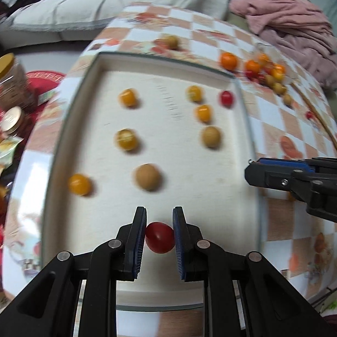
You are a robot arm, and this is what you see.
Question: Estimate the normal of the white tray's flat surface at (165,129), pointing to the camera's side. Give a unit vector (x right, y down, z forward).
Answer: (0.21, -0.31, -0.93)

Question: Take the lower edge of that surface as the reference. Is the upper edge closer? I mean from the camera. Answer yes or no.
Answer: No.

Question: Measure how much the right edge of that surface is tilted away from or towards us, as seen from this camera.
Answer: Away by 13 degrees.

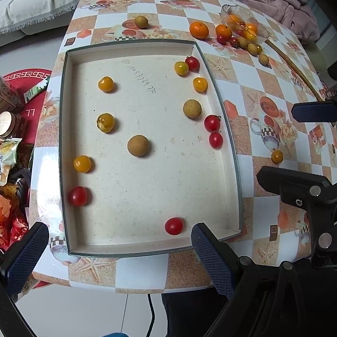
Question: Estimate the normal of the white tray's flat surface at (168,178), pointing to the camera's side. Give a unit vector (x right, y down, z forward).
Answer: (0.20, -0.14, -0.97)

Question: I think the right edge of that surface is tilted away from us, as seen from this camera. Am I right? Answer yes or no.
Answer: Yes.

